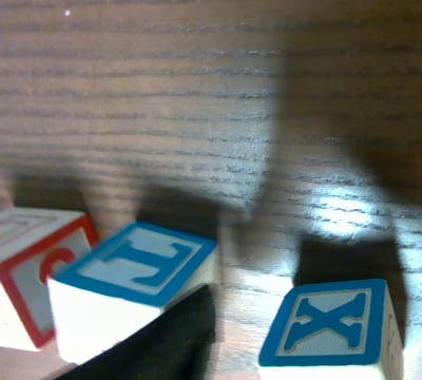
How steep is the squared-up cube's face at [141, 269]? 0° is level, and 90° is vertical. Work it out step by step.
Normal (right, down, forward): [0.02, -0.87, -0.50]
Up: [-0.48, 0.40, -0.78]
Result: 88°
